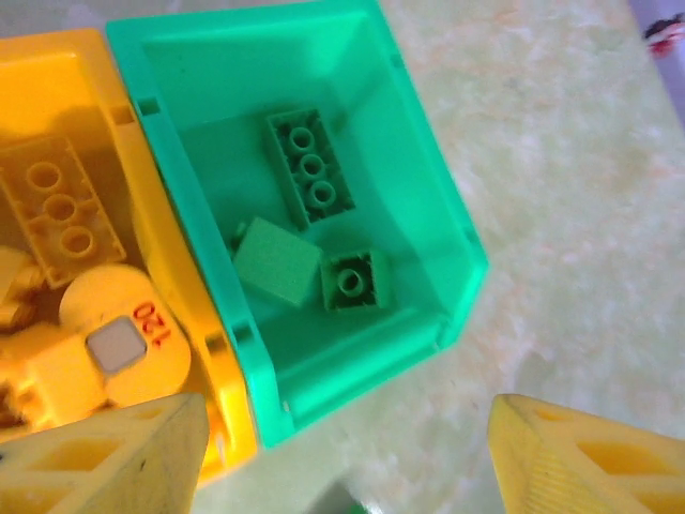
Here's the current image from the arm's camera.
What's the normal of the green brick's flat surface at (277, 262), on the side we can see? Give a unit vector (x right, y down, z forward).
x=0.37, y=-0.17, z=-0.92
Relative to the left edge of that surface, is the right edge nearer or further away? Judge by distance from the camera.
further away
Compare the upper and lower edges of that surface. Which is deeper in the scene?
the upper edge
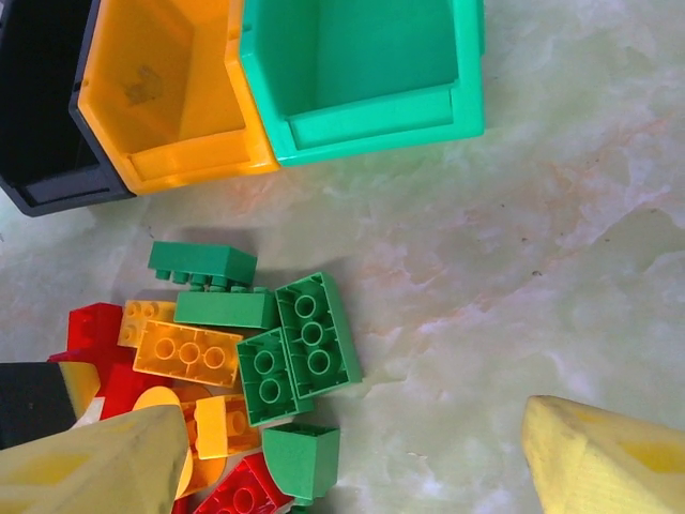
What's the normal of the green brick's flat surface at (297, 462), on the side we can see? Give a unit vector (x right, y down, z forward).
x=-0.37, y=-0.23, z=-0.90
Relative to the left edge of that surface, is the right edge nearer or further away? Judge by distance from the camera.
nearer
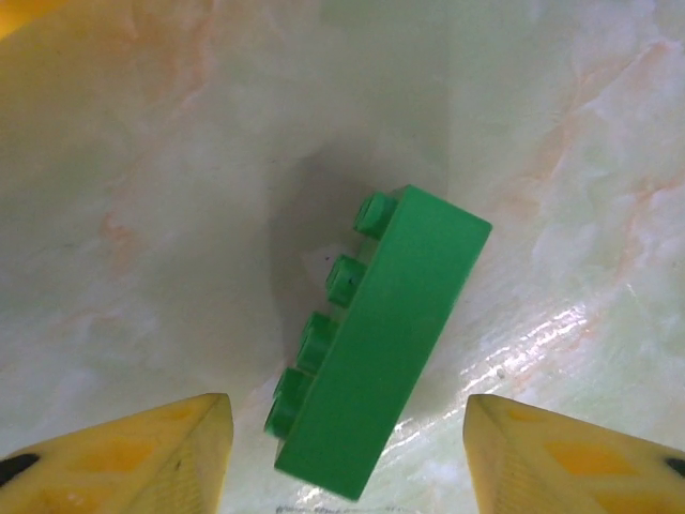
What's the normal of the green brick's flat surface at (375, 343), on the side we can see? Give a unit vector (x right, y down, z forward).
x=0.05, y=0.09, z=-0.99
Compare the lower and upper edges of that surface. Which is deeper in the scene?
the lower edge
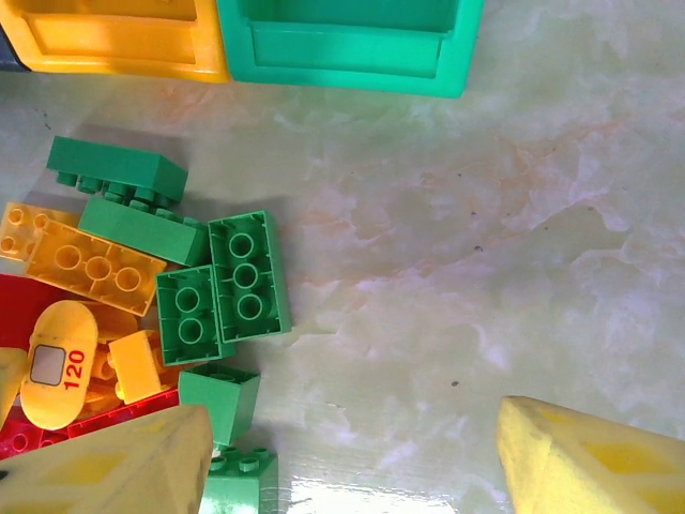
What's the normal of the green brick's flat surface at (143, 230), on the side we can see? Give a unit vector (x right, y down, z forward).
x=-0.12, y=-0.12, z=-0.99
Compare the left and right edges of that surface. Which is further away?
the left edge
